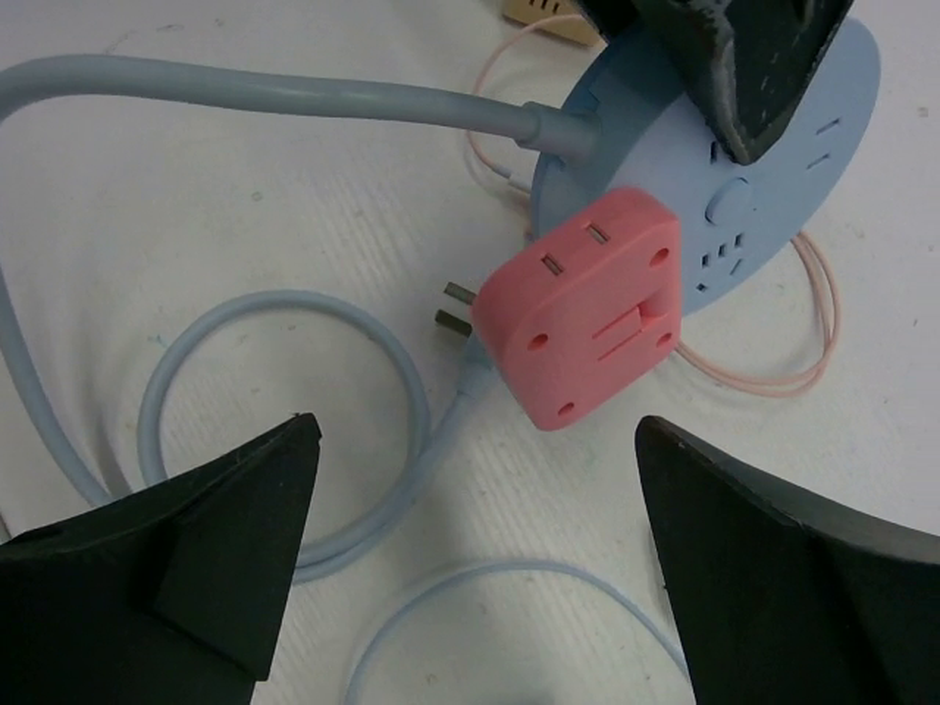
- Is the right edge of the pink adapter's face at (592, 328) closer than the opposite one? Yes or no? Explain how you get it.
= Normal (right, down, forward): [0.44, 0.64, -0.63]
Result: No.
